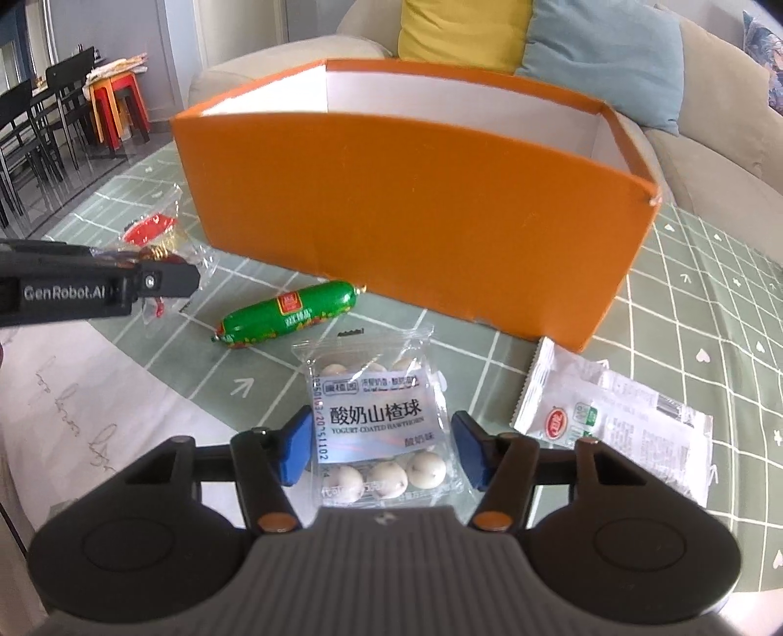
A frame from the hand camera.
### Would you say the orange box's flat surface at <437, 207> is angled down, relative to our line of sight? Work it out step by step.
Normal (right, down, forward): x=-0.38, y=0.69, z=-0.62
Result: yes

